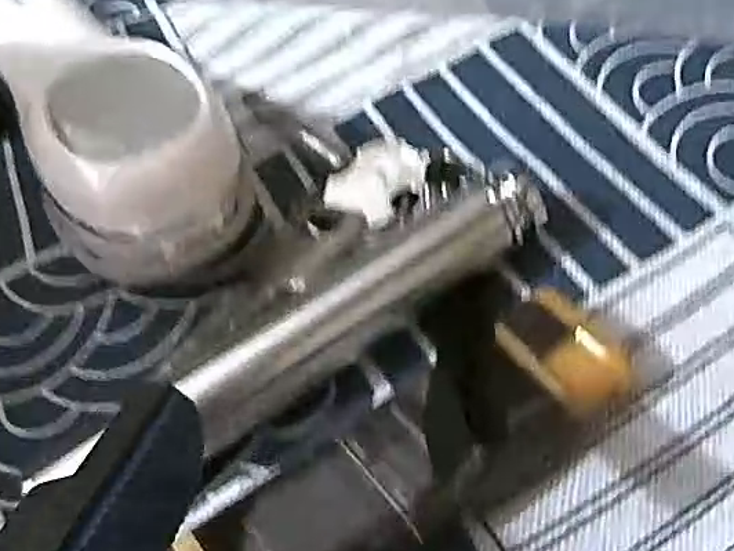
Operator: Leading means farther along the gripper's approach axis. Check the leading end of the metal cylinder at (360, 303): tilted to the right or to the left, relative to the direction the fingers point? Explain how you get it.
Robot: Ends: right (535, 185); left (184, 420)
Axis, left to right (right, down, forward): (0.81, -0.54, 0.22)
Fingers: (0.14, -0.36, 0.92)
Result: to the right
